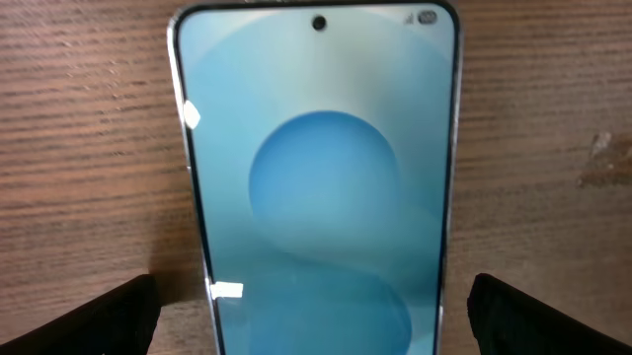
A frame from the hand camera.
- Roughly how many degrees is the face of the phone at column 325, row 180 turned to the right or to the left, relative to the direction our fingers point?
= to the right by 5 degrees
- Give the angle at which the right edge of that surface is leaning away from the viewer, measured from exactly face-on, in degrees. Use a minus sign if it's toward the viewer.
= 6
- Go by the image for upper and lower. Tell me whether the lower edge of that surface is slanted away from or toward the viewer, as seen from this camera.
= away from the viewer
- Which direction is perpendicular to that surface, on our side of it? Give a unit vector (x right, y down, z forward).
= [0.08, 0.26, -0.96]
